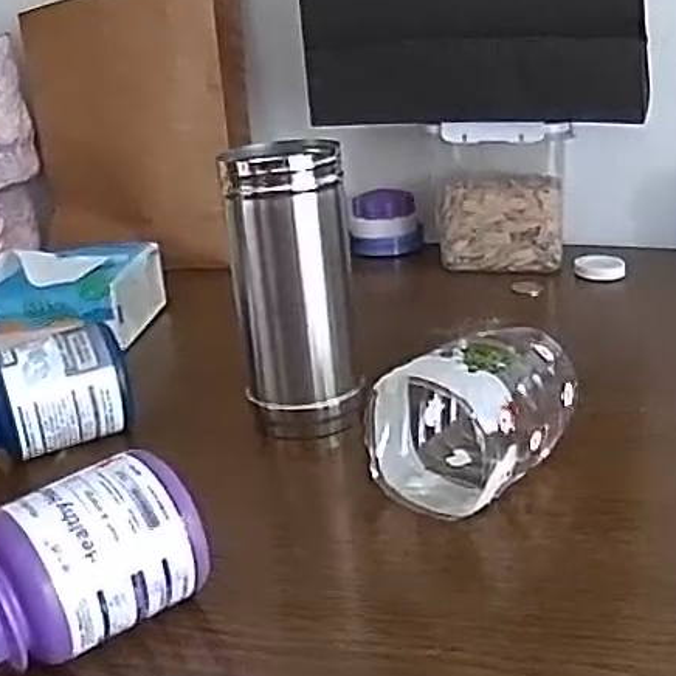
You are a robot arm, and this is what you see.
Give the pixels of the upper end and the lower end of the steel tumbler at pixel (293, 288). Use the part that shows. (279, 140) and (306, 437)
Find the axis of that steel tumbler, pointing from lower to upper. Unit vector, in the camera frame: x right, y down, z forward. [-0.07, -0.94, -0.33]
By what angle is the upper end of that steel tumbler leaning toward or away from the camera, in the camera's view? toward by 17 degrees
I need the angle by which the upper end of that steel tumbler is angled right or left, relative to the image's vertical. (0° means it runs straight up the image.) left by 5 degrees
